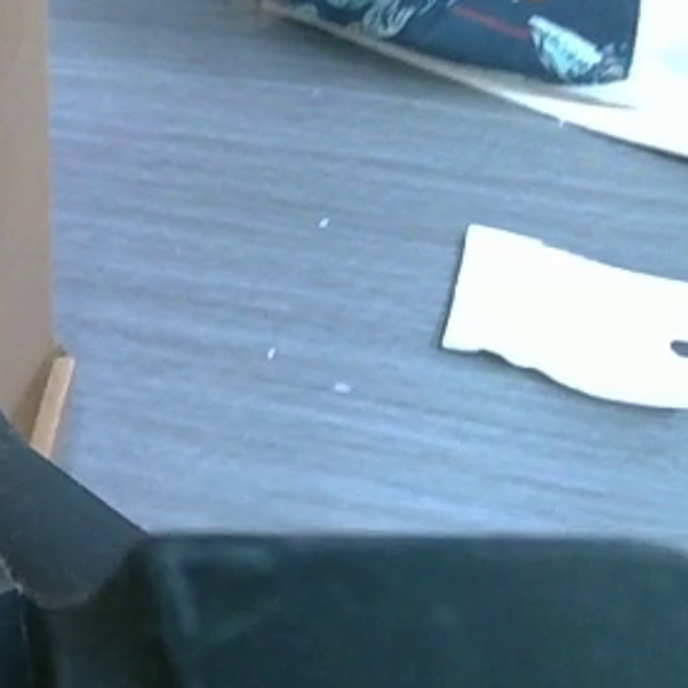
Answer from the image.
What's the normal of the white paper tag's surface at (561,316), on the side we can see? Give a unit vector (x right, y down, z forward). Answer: [0.19, -0.56, -0.80]
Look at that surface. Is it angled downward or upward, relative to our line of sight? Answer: Up.
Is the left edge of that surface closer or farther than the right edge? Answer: Closer.
